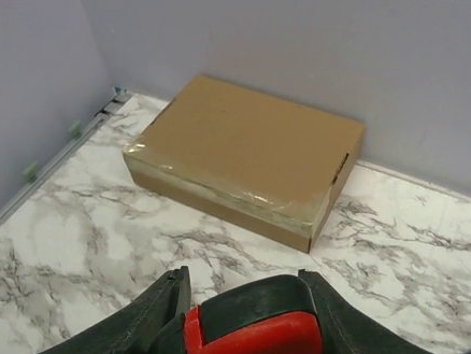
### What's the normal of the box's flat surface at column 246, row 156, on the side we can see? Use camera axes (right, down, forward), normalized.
[-0.08, -0.66, -0.74]

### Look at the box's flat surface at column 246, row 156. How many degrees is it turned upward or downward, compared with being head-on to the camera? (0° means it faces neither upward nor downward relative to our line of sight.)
Up by 44 degrees

